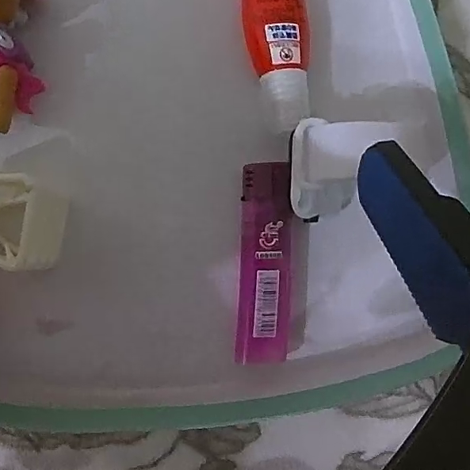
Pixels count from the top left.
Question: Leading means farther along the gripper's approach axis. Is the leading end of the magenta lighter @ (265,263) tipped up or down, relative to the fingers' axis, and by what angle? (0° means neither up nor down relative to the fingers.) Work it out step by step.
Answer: Ends: upper (264,163); lower (261,363)
Axis, lower to upper (right, down, forward): [0.00, -1.00, 0.01]
Fingers: [-0.15, -0.68, 0.72]
Result: up by 47 degrees

